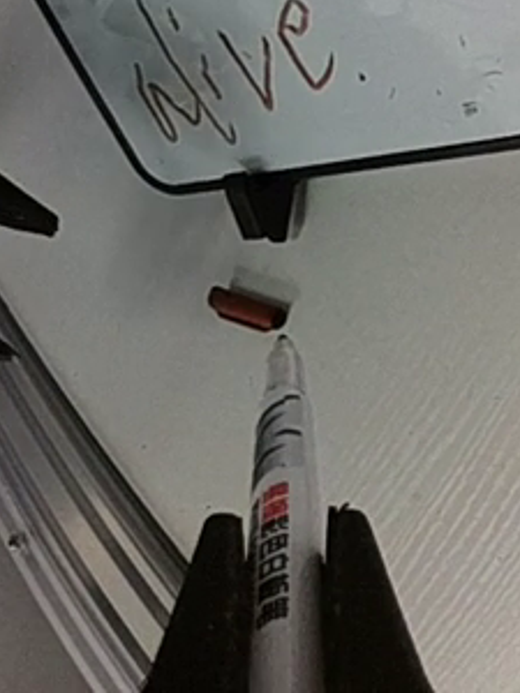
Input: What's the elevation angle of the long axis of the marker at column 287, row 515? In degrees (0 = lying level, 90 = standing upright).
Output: 45 degrees
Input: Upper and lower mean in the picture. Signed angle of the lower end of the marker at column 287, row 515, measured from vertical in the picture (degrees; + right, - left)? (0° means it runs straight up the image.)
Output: 0
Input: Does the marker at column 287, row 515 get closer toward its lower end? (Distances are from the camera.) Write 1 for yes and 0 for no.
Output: 1
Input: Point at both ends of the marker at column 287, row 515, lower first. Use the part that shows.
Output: column 288, row 692 and column 286, row 338
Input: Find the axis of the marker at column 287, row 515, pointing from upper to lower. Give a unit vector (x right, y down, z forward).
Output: (-0.03, 0.32, -0.95)
